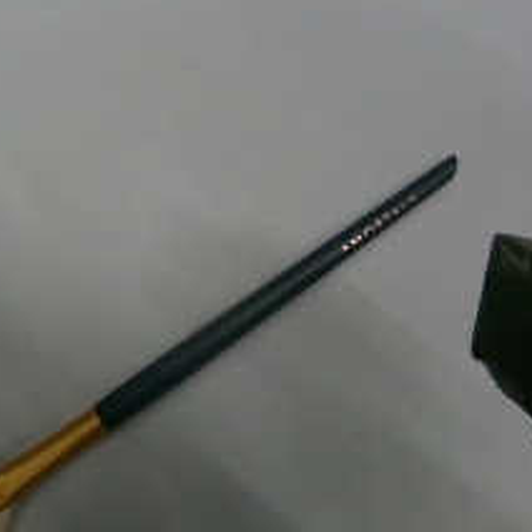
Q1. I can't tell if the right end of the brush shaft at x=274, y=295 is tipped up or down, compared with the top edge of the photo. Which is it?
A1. up

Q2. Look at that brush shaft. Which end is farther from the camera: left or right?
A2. the right end

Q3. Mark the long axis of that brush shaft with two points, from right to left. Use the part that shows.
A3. x=457, y=162 and x=101, y=419

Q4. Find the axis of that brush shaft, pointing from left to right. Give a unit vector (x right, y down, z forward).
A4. x=0.80, y=-0.58, z=0.17

